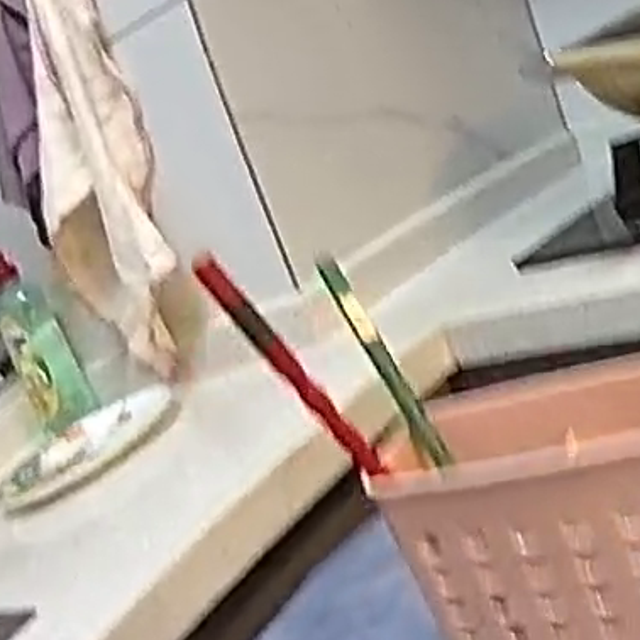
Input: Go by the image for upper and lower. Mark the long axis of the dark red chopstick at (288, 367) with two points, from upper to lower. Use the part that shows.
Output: (196, 258) and (381, 476)
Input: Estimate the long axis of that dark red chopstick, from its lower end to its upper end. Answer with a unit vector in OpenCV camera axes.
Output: (-0.64, -0.76, -0.05)
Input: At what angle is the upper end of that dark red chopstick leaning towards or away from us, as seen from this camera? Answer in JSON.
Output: {"direction": "towards", "degrees": 4}
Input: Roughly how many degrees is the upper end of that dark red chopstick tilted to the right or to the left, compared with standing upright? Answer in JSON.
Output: {"direction": "left", "degrees": 16}
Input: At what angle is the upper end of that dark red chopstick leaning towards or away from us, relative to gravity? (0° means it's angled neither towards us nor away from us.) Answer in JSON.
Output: {"direction": "away", "degrees": 10}
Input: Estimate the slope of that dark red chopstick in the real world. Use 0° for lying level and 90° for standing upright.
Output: 71 degrees
